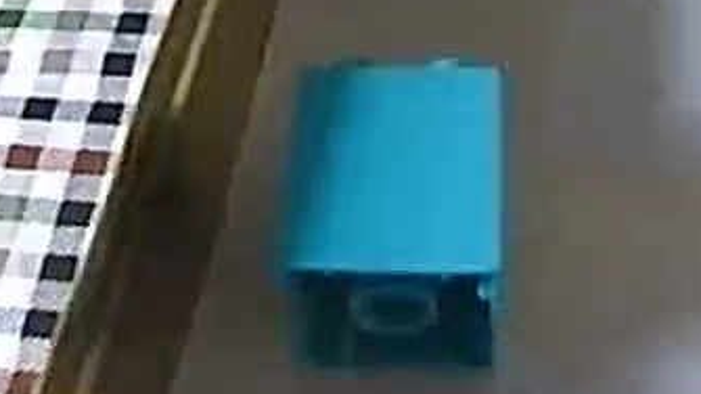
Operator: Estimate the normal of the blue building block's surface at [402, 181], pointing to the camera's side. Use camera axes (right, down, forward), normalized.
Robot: (-0.07, -0.57, -0.82)
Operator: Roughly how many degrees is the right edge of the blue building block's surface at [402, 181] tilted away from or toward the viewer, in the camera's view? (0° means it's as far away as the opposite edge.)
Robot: 3° toward the viewer.
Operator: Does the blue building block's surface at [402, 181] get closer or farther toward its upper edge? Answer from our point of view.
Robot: Farther.
